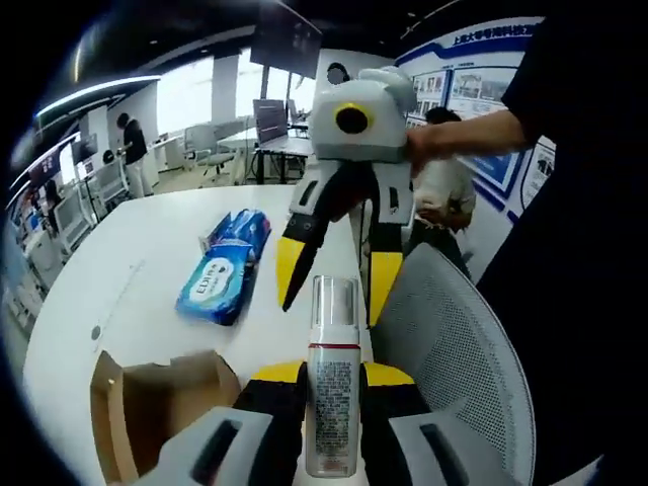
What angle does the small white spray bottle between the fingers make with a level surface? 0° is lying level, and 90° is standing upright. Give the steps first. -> Ends: lower column 332, row 477; upper column 334, row 275
Axis, upper to lower (right, down, forward): x=-0.03, y=0.79, z=-0.61
Up: x=0.06, y=-0.80, z=-0.60
Result: 16 degrees.
